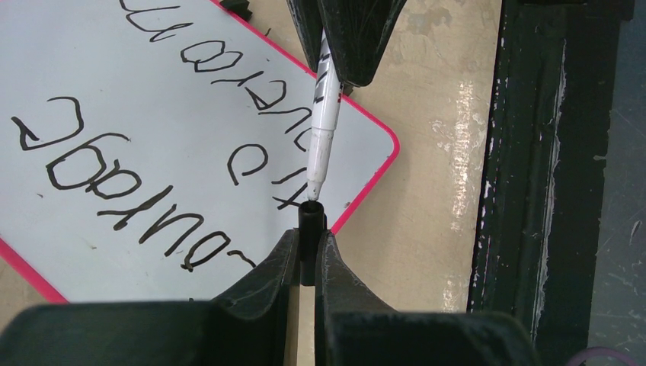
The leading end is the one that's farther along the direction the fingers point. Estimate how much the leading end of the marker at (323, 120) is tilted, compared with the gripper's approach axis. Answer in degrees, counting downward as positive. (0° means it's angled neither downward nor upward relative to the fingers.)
-63
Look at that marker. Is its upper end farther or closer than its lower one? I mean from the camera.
Closer
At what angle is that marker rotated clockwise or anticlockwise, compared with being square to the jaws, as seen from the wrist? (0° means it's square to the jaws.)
Clockwise by 6 deg
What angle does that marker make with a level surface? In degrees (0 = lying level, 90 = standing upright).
25 deg
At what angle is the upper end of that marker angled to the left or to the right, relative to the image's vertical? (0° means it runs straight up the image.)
To the right by 6 deg
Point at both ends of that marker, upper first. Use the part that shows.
(331, 31) and (315, 200)
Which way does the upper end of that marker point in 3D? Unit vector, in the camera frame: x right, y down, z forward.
(0.10, -0.93, -0.36)
